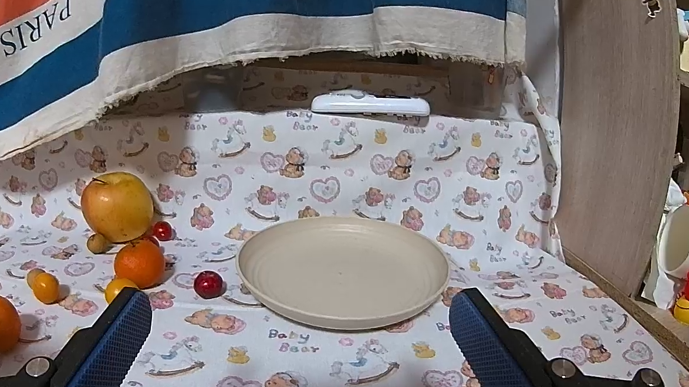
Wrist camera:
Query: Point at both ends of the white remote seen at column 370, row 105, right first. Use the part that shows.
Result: column 430, row 110 and column 310, row 101
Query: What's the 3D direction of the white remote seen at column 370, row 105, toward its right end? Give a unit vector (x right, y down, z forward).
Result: x=1.00, y=0.08, z=-0.04
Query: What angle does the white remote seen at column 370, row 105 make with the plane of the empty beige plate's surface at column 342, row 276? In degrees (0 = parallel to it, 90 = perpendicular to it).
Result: 0 degrees
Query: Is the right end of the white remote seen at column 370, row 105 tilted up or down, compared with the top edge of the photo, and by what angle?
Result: 4 degrees down
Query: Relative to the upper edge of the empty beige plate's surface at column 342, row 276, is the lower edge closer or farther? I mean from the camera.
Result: closer
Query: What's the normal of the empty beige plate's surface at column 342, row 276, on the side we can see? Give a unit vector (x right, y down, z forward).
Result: x=0.07, y=-0.94, z=-0.35
